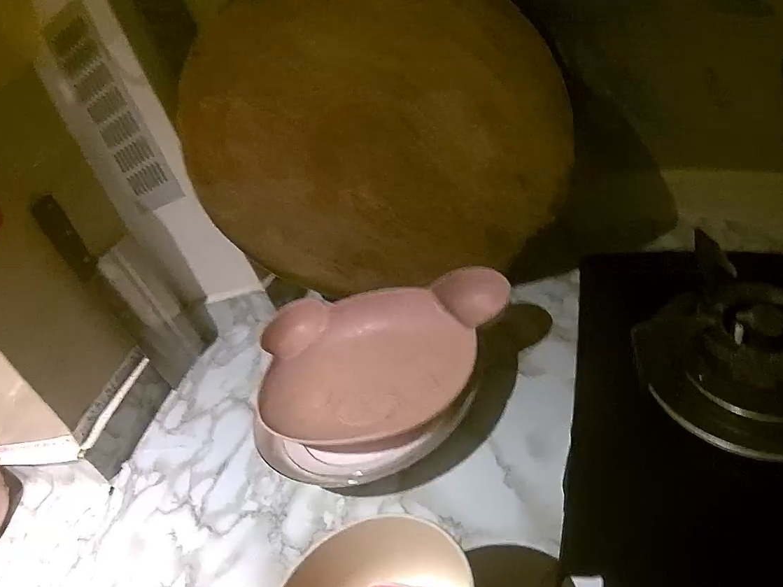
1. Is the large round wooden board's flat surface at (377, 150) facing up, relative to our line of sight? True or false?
false
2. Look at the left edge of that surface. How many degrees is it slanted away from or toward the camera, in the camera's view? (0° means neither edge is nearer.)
19° away from the camera
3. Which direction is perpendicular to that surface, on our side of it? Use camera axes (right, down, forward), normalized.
(-0.27, 0.60, -0.76)
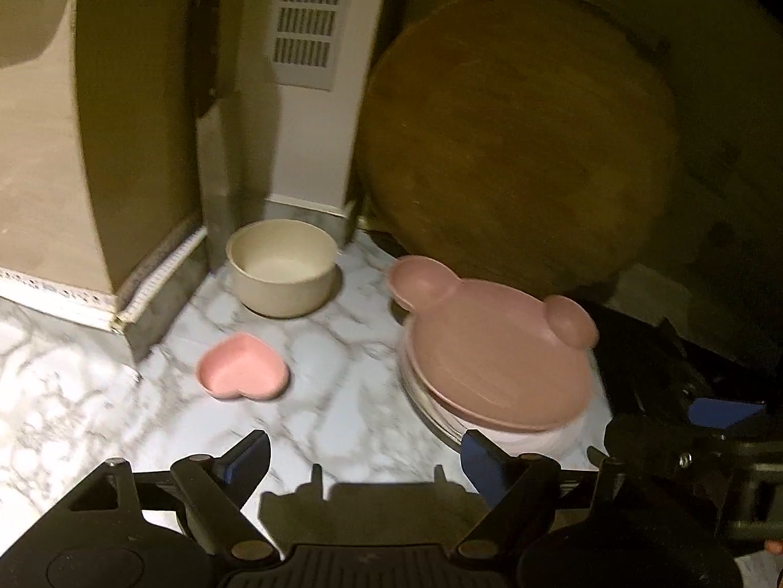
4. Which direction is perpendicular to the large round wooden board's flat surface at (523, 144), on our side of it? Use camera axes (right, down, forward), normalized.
(-0.12, 0.63, -0.76)
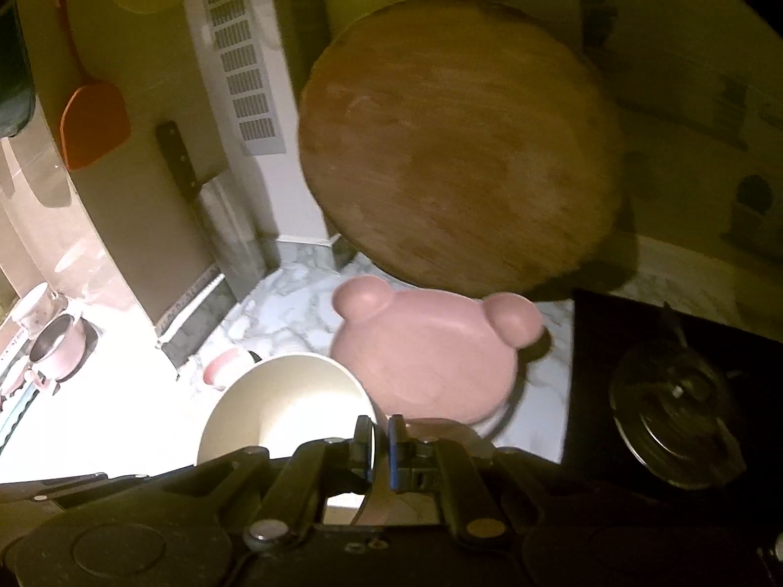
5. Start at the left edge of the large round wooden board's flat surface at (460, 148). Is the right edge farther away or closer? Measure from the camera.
closer
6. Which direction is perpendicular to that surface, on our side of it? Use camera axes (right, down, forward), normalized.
(-0.35, 0.66, -0.66)
